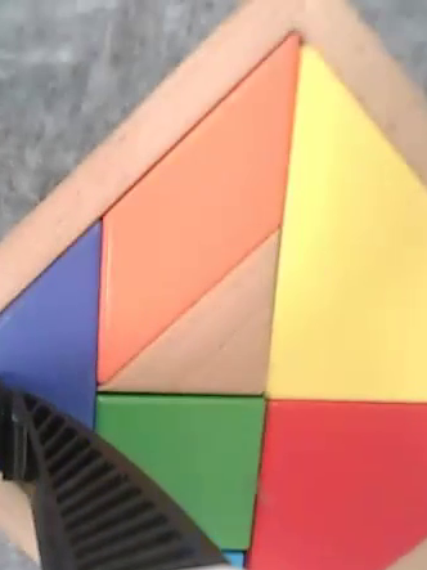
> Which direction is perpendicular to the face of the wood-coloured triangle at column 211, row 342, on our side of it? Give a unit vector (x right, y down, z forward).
x=0.25, y=0.18, z=-0.95
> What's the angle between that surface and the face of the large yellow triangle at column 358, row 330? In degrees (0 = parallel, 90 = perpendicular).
3 deg
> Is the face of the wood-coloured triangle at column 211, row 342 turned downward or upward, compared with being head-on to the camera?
down
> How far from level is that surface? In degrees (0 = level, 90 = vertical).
2 deg
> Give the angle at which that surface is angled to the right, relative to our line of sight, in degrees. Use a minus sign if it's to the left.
15
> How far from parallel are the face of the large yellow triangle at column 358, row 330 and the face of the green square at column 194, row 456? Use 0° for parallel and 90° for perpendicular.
4 deg
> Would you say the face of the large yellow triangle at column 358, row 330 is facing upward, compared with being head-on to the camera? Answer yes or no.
no
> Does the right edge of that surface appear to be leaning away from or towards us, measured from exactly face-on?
away
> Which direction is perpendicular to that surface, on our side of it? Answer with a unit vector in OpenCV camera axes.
x=0.27, y=0.14, z=-0.95
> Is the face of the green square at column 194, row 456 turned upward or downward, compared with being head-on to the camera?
down
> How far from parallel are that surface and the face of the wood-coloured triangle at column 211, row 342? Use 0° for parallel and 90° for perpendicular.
1 deg
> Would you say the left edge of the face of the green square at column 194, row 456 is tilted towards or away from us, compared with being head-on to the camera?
towards
